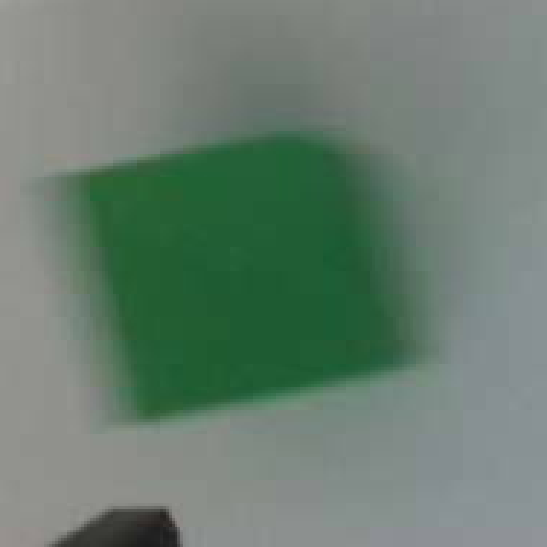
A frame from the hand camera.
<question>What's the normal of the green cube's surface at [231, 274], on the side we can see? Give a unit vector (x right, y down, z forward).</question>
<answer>[-0.17, 0.09, -0.98]</answer>
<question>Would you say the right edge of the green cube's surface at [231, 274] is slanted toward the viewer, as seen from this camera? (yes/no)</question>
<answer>Yes.</answer>
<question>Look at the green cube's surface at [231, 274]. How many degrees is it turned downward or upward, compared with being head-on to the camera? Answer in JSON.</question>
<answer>{"direction": "down", "degrees": 6}</answer>
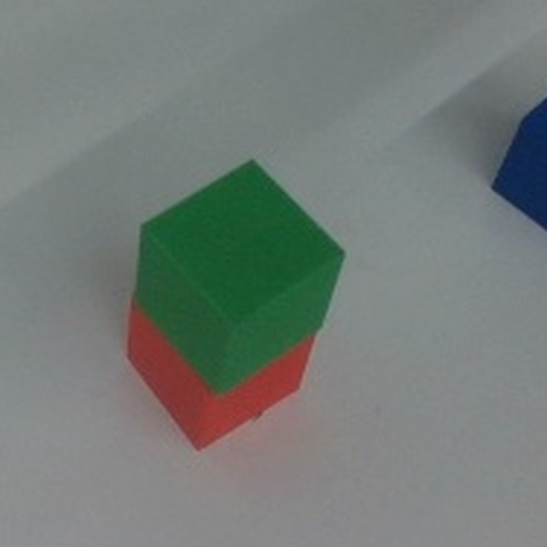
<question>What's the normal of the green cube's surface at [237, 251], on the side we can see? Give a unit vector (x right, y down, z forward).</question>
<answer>[0.17, -0.47, -0.87]</answer>
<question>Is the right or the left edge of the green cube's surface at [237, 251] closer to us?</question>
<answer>Left.</answer>
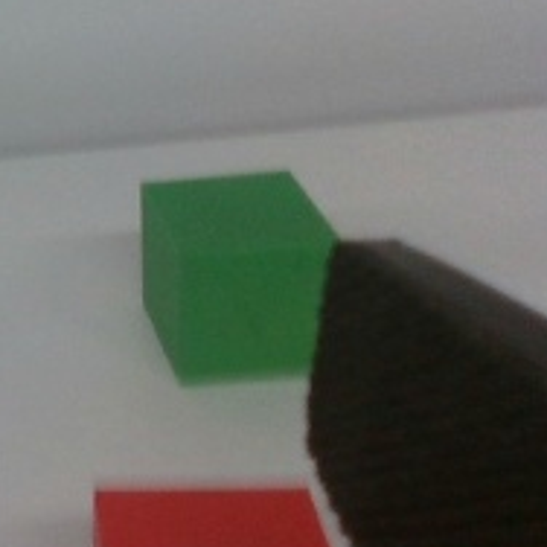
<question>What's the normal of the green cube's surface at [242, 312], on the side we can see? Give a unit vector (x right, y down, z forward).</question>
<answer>[0.24, 0.51, -0.83]</answer>
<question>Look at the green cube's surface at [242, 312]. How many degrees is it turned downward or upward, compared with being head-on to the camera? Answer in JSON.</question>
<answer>{"direction": "down", "degrees": 33}</answer>
